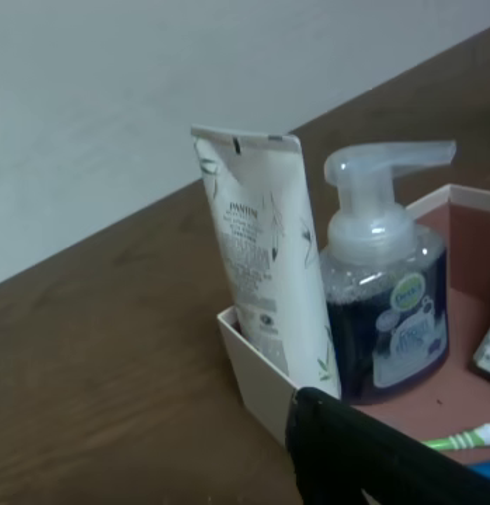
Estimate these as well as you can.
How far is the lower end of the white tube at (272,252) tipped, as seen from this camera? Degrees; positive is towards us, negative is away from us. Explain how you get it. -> Ends: lower (305,399); upper (241,112)
Axis, upper to lower (right, down, forward): [0.20, 0.88, 0.44]
Result: -29
